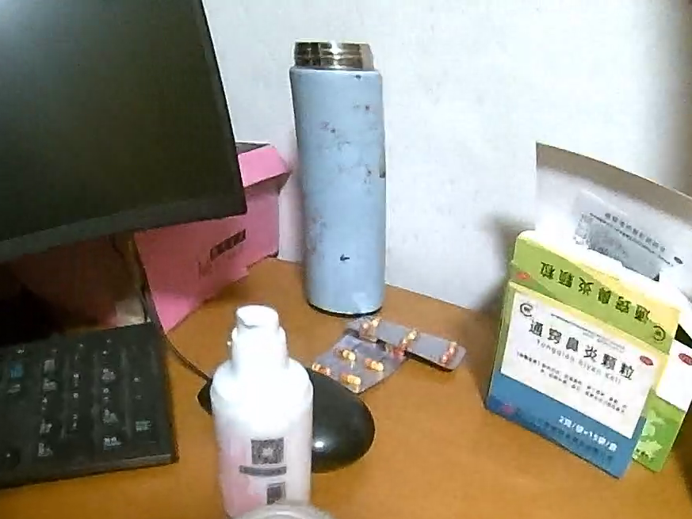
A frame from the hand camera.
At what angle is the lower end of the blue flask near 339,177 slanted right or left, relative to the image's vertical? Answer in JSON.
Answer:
{"direction": "right", "degrees": 4}
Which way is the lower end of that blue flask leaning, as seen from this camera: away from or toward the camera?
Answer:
away
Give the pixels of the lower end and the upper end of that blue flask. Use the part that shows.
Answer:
345,317 and 323,41
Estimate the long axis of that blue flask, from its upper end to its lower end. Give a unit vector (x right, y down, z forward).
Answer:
[-0.01, 0.93, 0.37]
